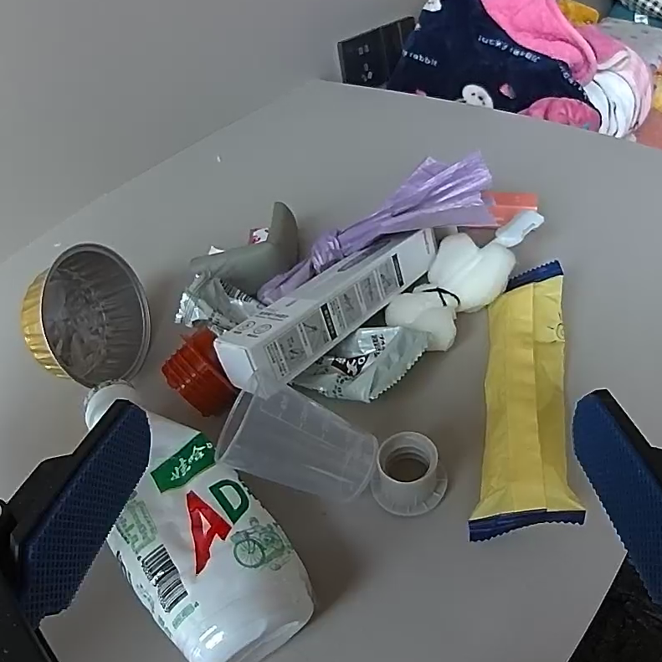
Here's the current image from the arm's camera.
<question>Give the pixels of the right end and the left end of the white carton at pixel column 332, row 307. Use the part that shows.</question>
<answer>column 435, row 235 and column 228, row 378</answer>
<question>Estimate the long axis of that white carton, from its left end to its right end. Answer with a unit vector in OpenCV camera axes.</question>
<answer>[0.65, -0.48, 0.58]</answer>
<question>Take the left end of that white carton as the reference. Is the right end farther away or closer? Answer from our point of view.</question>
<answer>farther away</answer>
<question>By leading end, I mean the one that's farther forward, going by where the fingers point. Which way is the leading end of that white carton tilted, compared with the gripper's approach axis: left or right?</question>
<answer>right</answer>
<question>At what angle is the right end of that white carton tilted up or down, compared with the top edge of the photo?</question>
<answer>up by 35°</answer>
